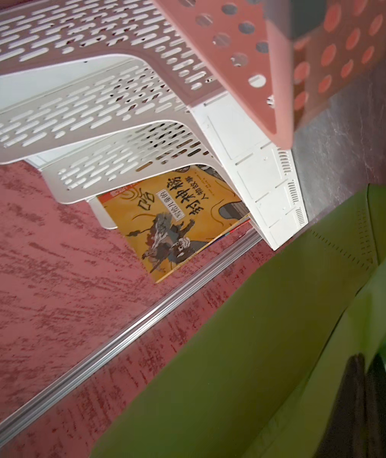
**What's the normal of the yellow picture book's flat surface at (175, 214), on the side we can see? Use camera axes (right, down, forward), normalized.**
x=-0.37, y=-0.38, z=-0.85

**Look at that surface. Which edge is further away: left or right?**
The left edge

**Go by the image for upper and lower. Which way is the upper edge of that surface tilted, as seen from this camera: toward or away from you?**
Away from me

